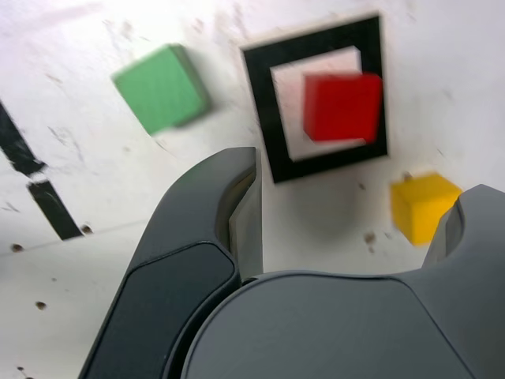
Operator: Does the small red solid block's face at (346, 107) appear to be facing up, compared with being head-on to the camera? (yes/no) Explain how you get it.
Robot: Normal (right, down, forward): [0.06, 0.45, -0.89]
Result: No.
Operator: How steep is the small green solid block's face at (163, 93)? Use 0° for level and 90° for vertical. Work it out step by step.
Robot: Normal (right, down, forward): [0.07, 0.41, -0.91]
Up: [0.06, 0.43, -0.90]
Result: 1°.
